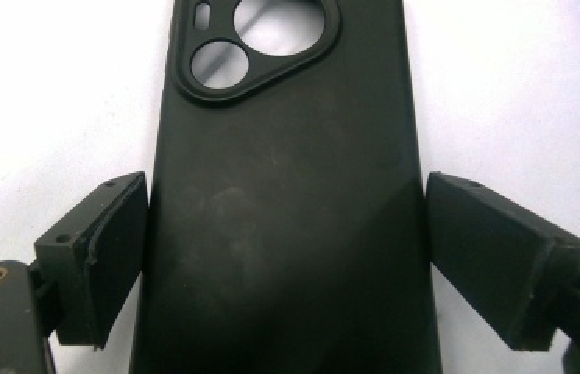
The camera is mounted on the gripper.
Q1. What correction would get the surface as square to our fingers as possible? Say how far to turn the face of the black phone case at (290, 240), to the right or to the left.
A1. turn it 4° to the right

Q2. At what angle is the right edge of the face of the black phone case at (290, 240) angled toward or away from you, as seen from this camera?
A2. 4° away from me

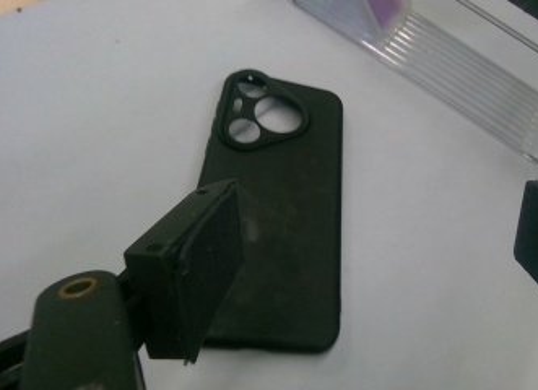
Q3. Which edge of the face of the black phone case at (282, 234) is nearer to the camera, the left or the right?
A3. the left edge

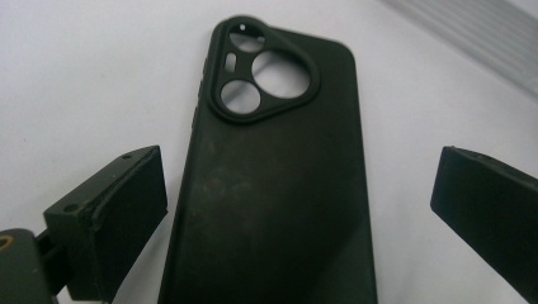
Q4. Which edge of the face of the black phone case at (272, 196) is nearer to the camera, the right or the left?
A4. the left edge

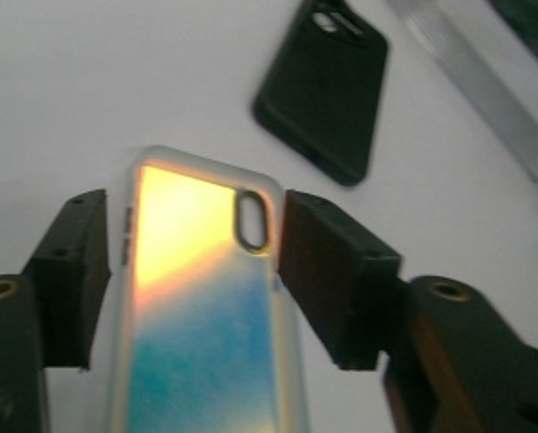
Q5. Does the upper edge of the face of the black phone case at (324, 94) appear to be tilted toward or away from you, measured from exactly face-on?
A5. away from me

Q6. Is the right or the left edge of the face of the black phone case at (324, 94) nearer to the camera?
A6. the left edge

